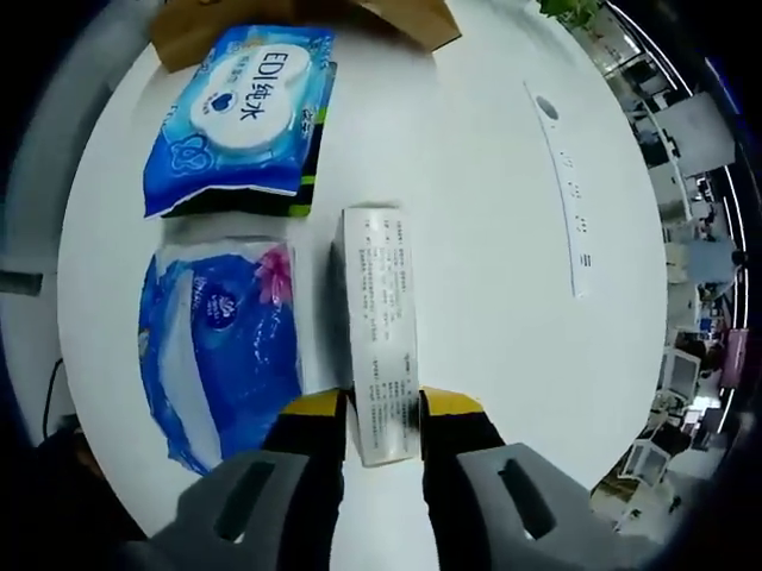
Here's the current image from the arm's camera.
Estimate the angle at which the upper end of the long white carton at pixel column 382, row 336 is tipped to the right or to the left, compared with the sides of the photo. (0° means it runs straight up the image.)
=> left by 3 deg
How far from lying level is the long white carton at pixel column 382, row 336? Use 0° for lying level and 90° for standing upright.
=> 1 deg
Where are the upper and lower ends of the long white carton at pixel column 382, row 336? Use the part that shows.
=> column 376, row 204 and column 388, row 466
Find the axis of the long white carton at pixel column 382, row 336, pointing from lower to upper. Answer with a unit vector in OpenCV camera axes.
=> x=-0.04, y=-1.00, z=0.04
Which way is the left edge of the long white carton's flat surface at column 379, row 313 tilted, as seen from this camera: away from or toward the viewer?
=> toward
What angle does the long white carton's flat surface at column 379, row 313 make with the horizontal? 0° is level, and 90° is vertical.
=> 4 deg
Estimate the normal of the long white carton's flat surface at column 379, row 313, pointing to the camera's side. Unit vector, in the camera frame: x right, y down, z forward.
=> x=0.28, y=-0.03, z=-0.96
